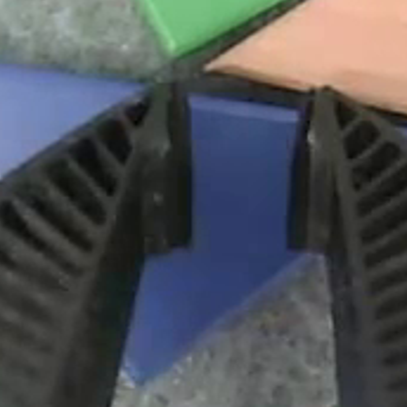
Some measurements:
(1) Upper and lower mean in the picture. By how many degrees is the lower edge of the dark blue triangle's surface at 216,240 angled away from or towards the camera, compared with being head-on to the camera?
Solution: away by 12 degrees
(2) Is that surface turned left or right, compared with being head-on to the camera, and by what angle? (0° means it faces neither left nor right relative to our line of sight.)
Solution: right by 2 degrees
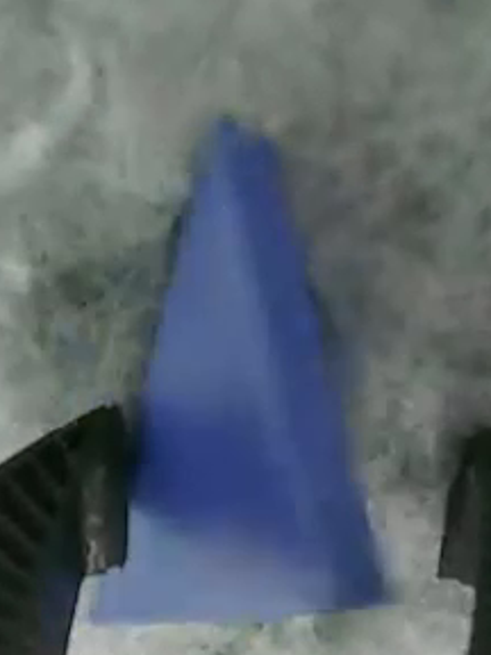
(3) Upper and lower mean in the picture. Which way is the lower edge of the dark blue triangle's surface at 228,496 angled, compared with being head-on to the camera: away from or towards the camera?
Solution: away
